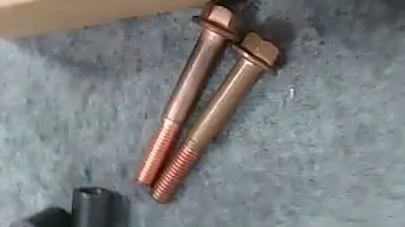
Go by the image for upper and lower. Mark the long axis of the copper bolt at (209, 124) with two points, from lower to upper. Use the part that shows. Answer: (156, 200) and (267, 40)
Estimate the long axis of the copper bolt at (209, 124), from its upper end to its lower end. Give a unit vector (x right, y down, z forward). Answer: [-0.55, 0.82, 0.18]
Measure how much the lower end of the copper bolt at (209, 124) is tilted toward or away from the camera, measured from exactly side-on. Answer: 11 degrees away from the camera
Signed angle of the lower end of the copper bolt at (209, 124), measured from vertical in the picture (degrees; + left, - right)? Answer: 35
